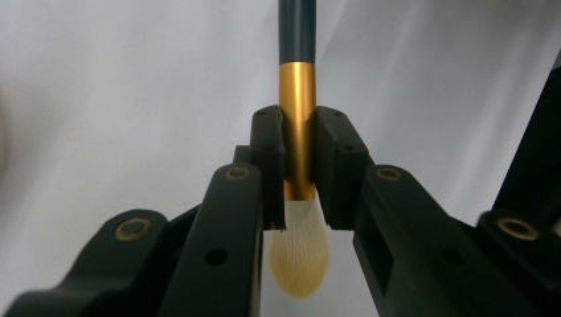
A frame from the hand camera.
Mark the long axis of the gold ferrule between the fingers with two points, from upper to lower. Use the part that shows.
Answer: column 298, row 62 and column 300, row 200
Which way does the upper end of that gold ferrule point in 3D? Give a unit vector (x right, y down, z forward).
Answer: (-0.02, -1.00, -0.04)
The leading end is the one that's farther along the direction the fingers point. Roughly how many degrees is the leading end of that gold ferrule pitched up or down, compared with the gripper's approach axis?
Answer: Up by 75°
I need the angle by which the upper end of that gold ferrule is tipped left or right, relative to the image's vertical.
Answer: Left by 1°
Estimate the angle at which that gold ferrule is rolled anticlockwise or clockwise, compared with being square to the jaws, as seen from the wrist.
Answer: Anticlockwise by 1°
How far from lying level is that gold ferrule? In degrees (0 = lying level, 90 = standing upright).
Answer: 3°
